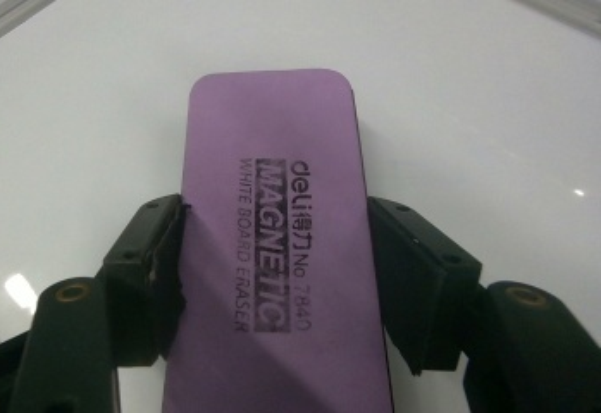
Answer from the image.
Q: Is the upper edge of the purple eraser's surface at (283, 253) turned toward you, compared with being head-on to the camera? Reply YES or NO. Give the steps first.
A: Normal (right, down, forward): [0.09, -0.35, -0.93]
Result: NO
